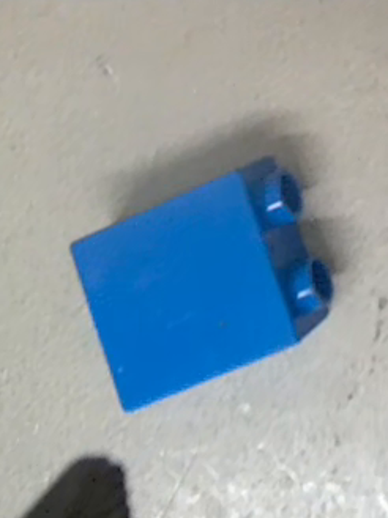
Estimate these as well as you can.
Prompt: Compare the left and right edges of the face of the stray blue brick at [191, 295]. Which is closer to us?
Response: right

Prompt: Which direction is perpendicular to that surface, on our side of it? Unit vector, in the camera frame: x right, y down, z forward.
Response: x=-0.45, y=0.21, z=-0.87

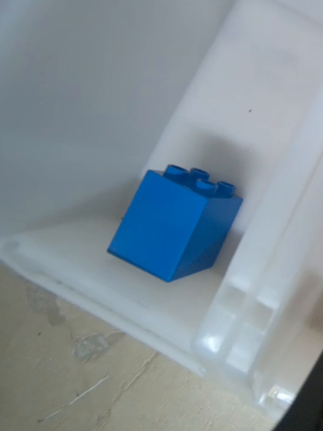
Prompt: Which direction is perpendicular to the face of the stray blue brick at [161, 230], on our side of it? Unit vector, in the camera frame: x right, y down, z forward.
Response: x=-0.61, y=0.02, z=-0.79

